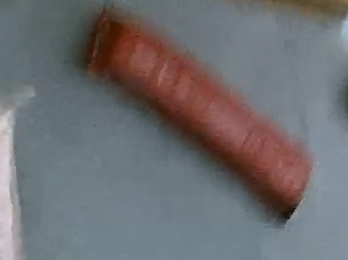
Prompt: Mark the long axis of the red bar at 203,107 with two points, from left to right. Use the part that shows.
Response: 94,24 and 305,195

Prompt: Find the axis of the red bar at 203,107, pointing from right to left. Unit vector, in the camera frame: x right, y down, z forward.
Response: (-0.78, -0.59, -0.21)

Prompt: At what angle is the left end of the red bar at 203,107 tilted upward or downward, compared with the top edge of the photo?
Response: 39° upward

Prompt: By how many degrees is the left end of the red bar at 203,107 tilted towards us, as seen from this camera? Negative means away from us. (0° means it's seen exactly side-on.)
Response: 14

